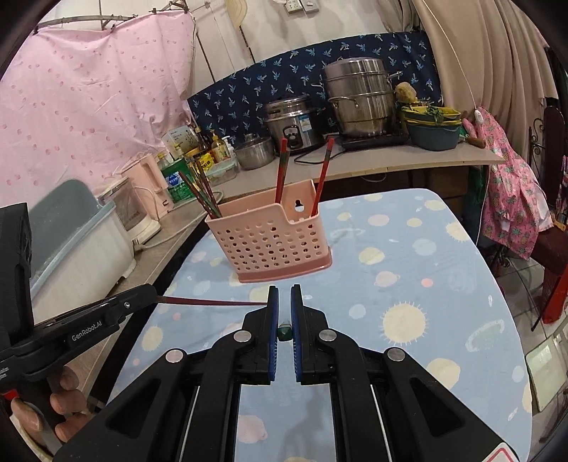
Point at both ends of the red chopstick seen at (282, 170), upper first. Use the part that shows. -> (285, 137) and (278, 203)
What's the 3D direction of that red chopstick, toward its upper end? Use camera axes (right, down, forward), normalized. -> x=0.10, y=-0.81, z=-0.58
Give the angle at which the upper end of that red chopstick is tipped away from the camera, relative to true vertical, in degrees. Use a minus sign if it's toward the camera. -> -6
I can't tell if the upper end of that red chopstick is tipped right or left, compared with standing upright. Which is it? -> Right
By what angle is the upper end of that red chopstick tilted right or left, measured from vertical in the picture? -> 6° right
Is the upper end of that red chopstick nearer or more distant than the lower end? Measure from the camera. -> Nearer
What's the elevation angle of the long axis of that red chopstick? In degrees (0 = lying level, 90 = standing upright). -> 66°
